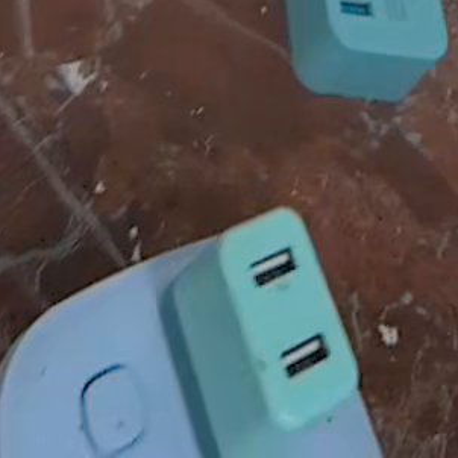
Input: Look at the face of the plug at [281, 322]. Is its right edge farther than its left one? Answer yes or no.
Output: yes
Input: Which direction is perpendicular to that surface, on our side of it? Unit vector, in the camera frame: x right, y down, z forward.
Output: [0.37, -0.29, -0.88]
